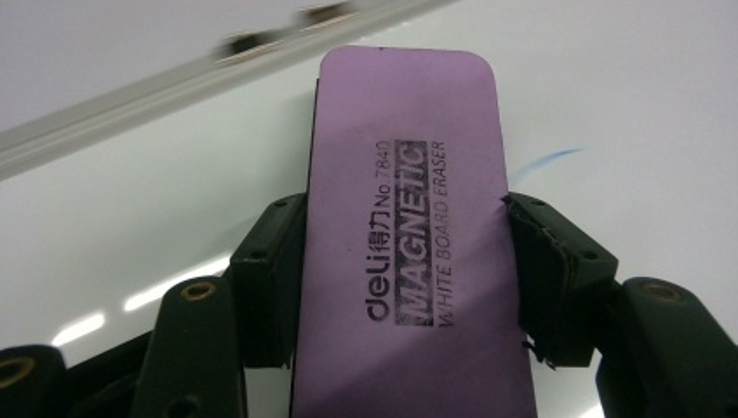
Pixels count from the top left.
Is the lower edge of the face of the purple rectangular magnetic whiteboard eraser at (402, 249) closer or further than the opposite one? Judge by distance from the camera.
closer
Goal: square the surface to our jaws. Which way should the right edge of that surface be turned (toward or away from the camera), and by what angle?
turn it toward the camera by 3°
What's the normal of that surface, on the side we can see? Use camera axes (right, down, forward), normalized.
(0.05, -0.36, -0.93)
